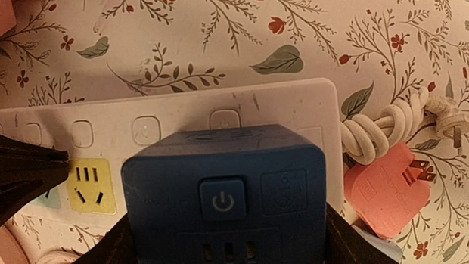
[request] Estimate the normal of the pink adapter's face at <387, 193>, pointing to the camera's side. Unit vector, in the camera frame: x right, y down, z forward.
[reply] (0.01, 0.09, -1.00)
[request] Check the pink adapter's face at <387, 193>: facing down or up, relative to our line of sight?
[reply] Down.
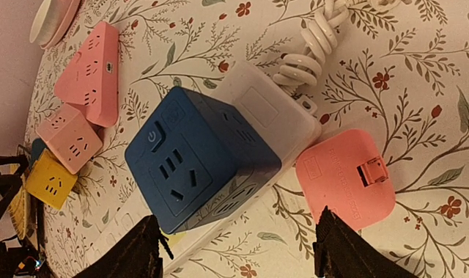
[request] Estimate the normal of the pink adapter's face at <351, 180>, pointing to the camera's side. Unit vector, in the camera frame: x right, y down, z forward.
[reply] (-0.47, -0.09, -0.88)
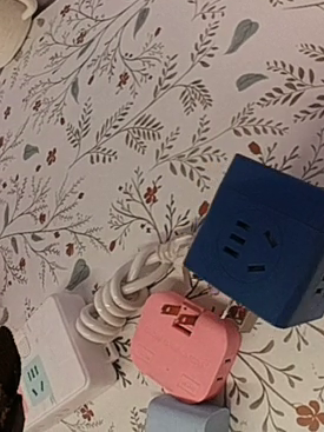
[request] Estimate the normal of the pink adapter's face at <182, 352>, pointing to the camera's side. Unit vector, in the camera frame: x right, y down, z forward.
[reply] (-0.63, -0.17, -0.76)
